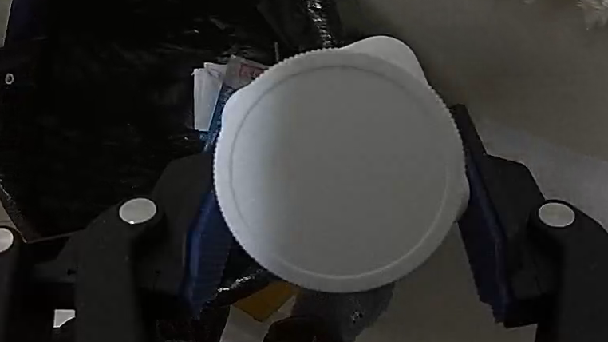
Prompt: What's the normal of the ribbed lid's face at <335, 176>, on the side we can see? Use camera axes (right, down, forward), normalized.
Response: [-0.09, 0.10, -0.99]

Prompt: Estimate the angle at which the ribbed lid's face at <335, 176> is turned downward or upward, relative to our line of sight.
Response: down by 6°

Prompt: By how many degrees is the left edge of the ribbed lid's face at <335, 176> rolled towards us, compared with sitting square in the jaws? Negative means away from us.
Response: 0

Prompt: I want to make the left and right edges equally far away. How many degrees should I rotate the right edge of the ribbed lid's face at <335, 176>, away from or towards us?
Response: turn it away from us by 1°

